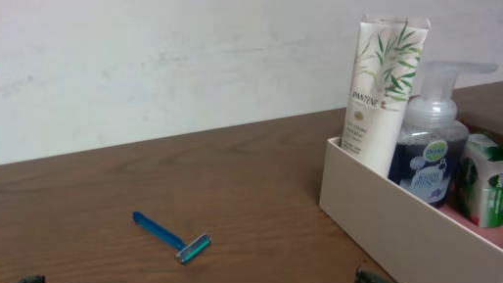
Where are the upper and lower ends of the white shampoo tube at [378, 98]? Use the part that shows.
[393, 12] and [364, 173]
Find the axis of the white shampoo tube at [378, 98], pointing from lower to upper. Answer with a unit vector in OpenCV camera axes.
(0.01, -0.94, -0.34)
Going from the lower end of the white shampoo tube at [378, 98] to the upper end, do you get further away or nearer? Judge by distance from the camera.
nearer
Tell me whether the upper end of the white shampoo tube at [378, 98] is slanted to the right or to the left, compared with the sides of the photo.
to the right
